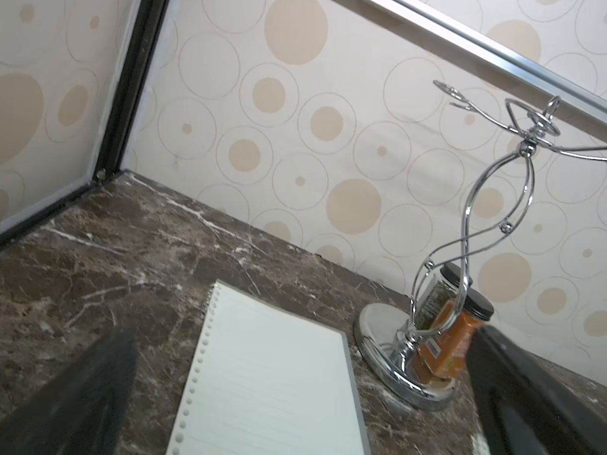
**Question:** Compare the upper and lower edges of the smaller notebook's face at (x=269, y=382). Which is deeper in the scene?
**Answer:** the upper edge

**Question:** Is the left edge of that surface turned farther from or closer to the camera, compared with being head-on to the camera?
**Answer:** closer to the camera

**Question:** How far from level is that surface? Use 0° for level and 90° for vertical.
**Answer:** 3°

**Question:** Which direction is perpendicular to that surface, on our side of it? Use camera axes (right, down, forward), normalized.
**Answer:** (0.46, -0.78, -0.42)

